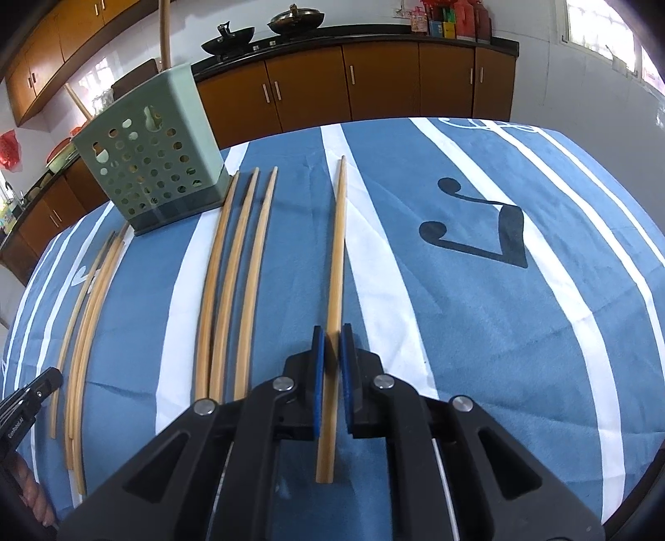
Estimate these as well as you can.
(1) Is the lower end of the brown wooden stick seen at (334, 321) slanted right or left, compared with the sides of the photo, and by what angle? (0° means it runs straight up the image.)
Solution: 3° left
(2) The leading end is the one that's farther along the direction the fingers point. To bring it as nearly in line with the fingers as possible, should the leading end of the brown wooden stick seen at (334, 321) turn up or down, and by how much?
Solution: Turn it 37° down
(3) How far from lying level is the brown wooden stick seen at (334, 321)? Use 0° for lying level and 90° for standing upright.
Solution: 1°
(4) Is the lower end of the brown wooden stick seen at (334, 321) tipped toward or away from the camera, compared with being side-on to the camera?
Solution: Toward the camera
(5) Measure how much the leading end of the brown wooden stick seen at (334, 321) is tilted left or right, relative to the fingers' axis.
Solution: 4° right
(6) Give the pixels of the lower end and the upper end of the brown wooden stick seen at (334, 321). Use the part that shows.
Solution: (324, 483) and (343, 156)
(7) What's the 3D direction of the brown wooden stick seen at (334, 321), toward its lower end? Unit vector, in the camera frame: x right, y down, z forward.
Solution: (-0.05, 0.78, -0.62)
